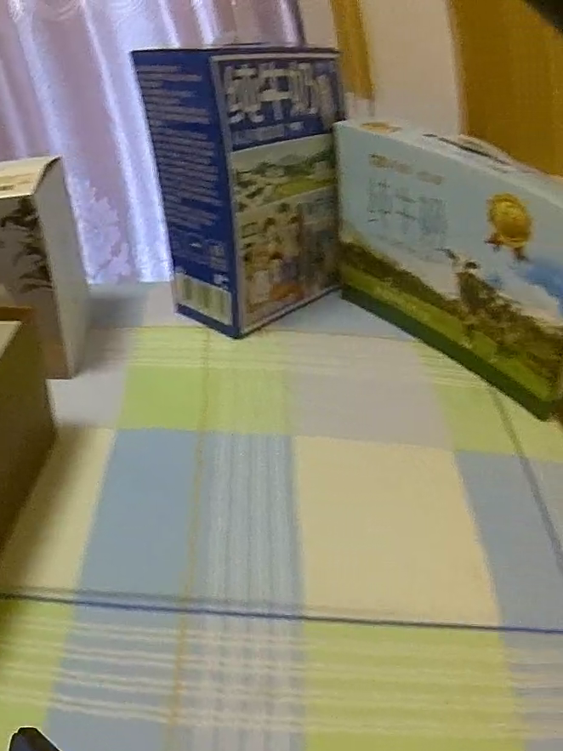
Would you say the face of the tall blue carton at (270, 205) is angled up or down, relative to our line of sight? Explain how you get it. Normal (right, down, forward): (0.77, 0.38, -0.51)
Result: Down.
